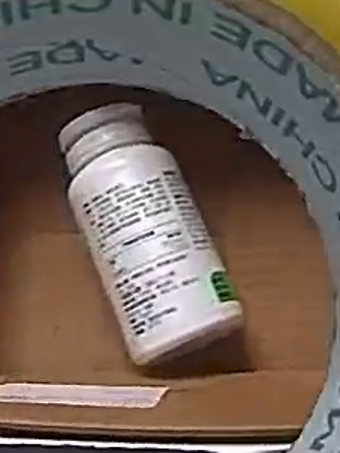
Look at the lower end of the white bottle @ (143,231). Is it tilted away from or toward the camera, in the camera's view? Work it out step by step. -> Ends: lower (193,354); upper (94,107)
Axis, upper to lower (right, down, forward): [0.37, 0.89, -0.27]
Result: Toward the camera.
